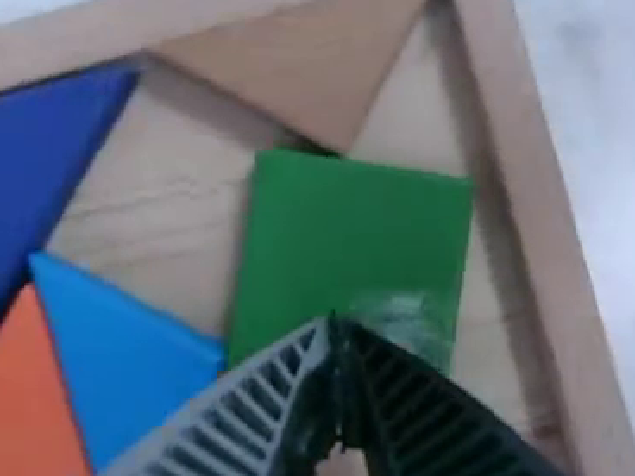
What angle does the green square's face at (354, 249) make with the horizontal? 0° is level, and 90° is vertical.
1°
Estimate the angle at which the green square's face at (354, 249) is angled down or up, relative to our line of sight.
7° down
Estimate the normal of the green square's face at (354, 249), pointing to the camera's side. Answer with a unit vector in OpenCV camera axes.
(-0.04, 0.11, -0.99)
